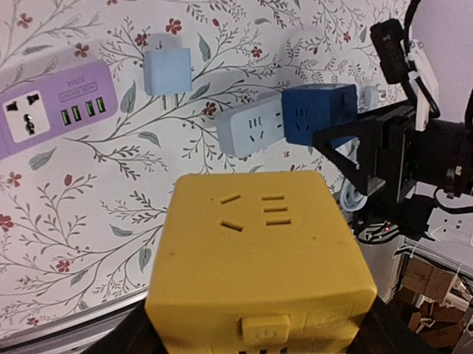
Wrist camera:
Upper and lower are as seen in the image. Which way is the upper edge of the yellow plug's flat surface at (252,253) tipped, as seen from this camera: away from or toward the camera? Away.
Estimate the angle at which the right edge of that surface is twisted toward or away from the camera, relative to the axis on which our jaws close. 0 degrees.
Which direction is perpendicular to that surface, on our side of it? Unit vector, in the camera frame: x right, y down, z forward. x=-0.04, y=-0.84, z=-0.55
